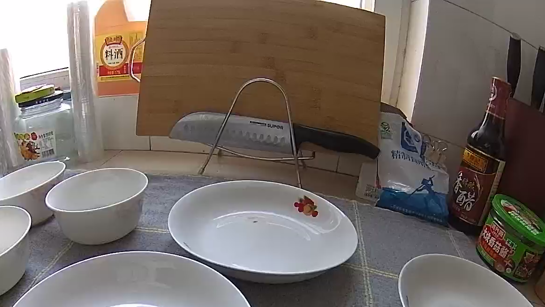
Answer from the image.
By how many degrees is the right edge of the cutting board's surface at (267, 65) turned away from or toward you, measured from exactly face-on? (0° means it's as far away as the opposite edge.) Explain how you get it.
Normal (right, down, forward): [0.00, -0.03, -1.00]
Result: 1° toward me
